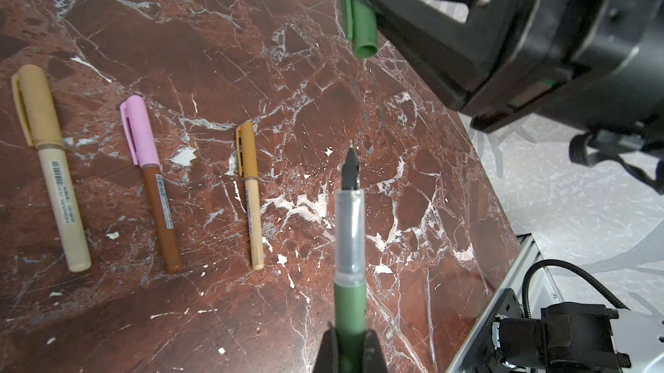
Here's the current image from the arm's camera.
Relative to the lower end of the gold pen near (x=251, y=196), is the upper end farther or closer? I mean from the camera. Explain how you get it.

Ends: upper (x=243, y=121); lower (x=259, y=269)
Axis, lower to upper (right, down, forward): (-0.18, -0.93, 0.30)
Result: farther

